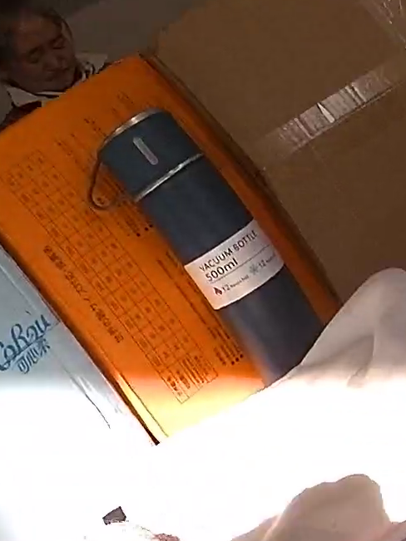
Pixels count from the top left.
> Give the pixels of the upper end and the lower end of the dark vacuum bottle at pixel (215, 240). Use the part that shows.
(119, 126) and (301, 363)
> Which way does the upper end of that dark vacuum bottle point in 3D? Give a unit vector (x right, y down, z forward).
[-0.59, -0.80, -0.12]
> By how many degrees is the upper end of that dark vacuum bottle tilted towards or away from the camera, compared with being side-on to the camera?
6° towards.
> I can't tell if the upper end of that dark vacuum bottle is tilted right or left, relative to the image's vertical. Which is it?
Left.
